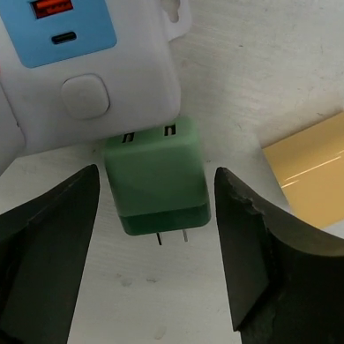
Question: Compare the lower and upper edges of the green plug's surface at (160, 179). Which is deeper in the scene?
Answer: Lower.

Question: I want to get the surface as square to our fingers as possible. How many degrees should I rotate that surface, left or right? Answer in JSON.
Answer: {"turn": "left", "degrees": 1}

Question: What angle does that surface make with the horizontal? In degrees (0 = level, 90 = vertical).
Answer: 6 deg.

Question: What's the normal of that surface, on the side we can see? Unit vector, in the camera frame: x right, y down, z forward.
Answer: x=0.02, y=0.46, z=-0.89

